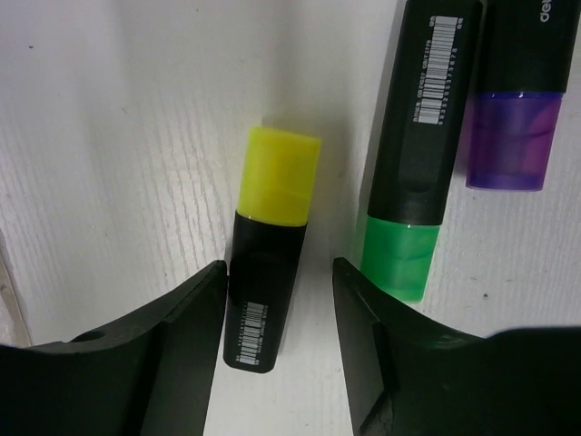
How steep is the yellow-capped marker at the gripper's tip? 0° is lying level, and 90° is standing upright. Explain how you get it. Ends: upper (283, 130); lower (249, 371)
Axis, lower to upper (right, down, forward): (0.15, -0.93, -0.33)
Up: (-0.07, 0.32, -0.94)
Result: 0°
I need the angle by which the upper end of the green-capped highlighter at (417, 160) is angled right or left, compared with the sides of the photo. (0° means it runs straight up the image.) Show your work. Ends: upper (446, 0); lower (391, 298)
Result: right by 10°
